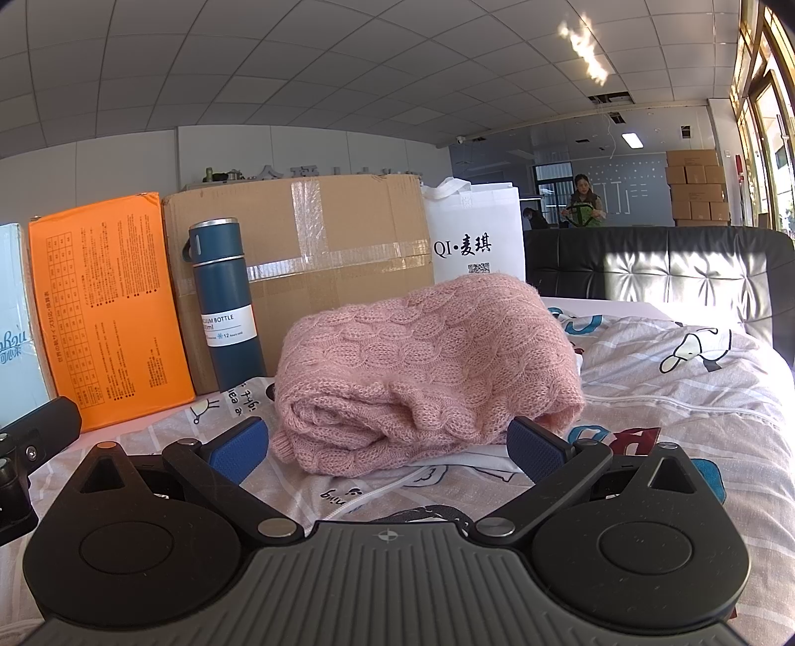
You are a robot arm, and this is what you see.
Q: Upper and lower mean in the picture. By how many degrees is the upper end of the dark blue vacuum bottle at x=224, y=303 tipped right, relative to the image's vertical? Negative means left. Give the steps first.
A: Ends: upper x=212, y=219; lower x=241, y=386
Result: -10
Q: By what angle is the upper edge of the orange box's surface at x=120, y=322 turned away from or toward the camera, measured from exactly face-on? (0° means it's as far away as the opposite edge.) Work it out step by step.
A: Normal (right, down, forward): x=0.57, y=0.07, z=-0.82
Result: toward the camera by 4 degrees
